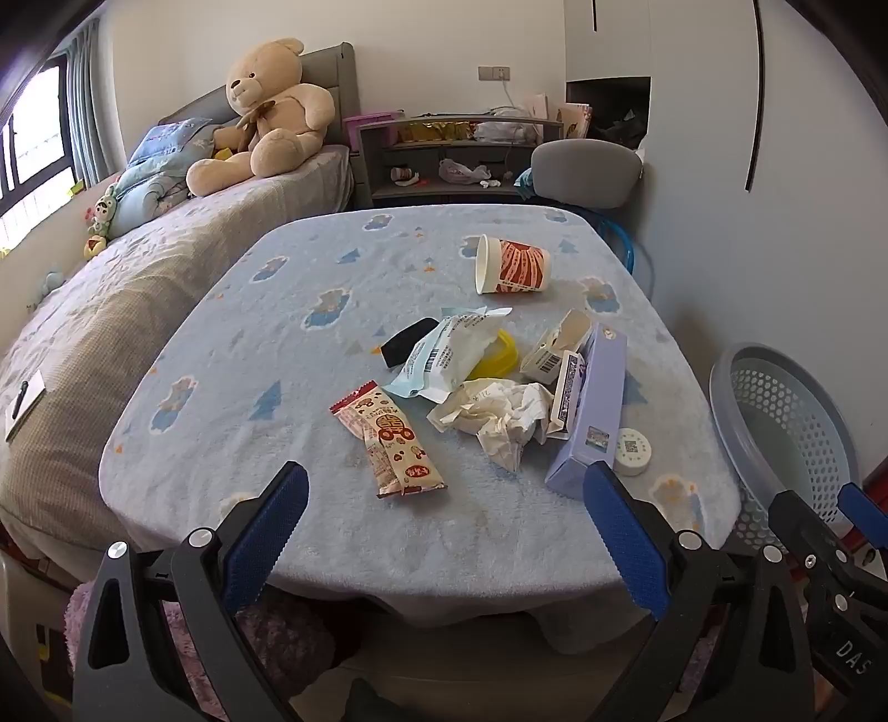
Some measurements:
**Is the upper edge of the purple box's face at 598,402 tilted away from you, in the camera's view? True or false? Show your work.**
Normal (right, down, forward): [0.11, -0.67, -0.73]
Result: True.

